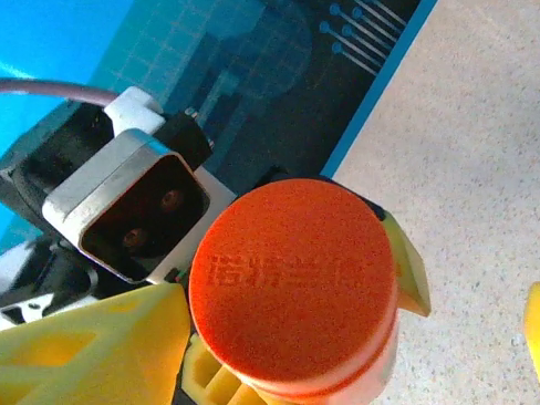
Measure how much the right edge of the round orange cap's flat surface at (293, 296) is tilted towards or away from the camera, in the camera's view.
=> towards the camera by 5°
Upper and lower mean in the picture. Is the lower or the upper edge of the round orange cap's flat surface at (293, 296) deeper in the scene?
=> the upper edge
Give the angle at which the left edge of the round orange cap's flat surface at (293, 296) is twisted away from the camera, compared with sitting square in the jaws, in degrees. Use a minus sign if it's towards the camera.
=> -2
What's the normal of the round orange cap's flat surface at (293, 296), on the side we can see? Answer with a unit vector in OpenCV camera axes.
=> (-0.13, -0.48, -0.87)
